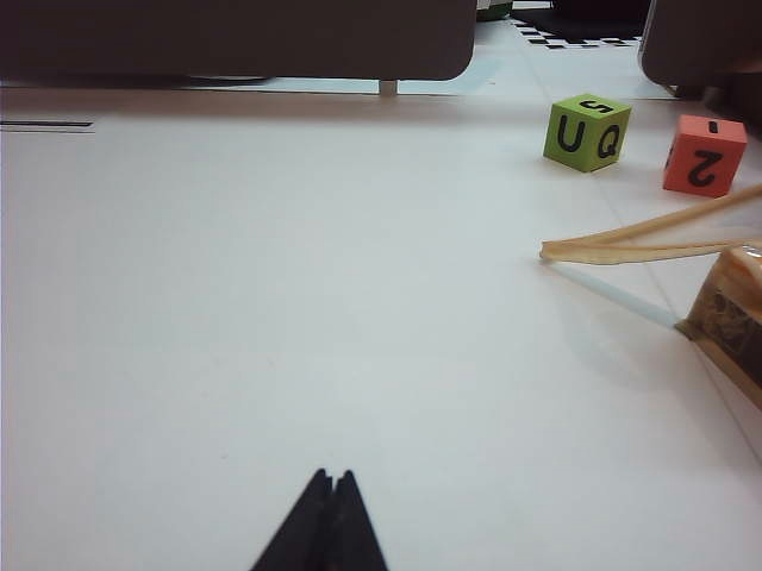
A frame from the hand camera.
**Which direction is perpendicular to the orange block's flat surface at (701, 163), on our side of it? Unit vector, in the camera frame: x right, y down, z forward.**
[-0.41, 0.51, -0.76]

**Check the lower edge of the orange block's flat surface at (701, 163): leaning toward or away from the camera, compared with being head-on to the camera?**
away

